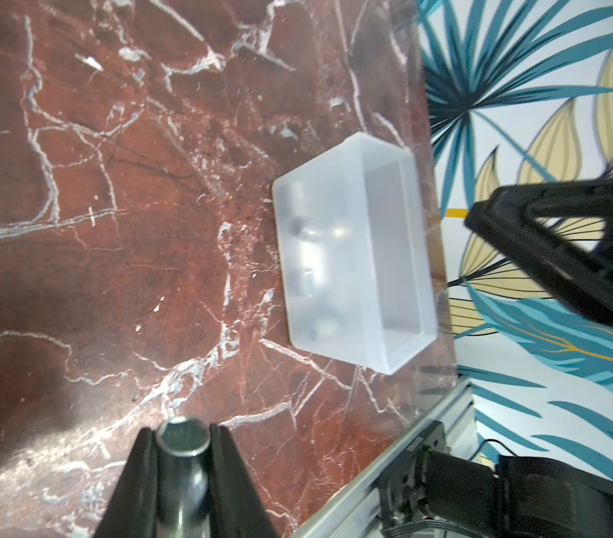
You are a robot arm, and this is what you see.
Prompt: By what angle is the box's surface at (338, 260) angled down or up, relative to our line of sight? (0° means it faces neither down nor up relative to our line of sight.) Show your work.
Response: Normal (right, down, forward): (-0.60, 0.09, -0.79)
Result: 5 degrees down.

